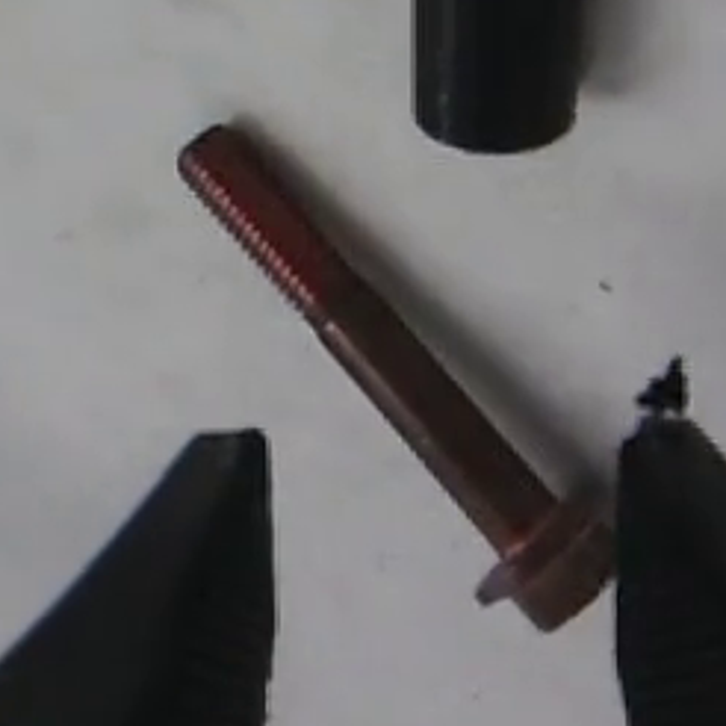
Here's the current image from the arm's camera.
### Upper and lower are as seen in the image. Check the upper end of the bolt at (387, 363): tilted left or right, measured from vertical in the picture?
Left

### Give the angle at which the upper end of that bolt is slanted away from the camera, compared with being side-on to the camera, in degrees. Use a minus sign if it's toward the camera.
6

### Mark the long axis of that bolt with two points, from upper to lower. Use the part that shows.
(197, 137) and (588, 603)

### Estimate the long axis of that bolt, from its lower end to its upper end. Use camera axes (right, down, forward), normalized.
(-0.65, -0.76, 0.10)

